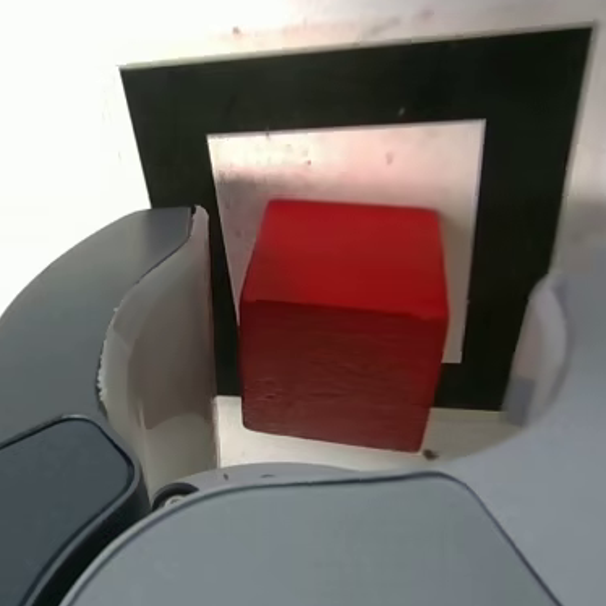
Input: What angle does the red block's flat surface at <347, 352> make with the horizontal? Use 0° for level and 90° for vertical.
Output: 5 deg
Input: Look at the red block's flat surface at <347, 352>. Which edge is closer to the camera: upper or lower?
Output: Upper
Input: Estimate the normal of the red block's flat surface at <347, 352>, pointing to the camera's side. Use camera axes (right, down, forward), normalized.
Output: [-0.11, 0.55, -0.83]
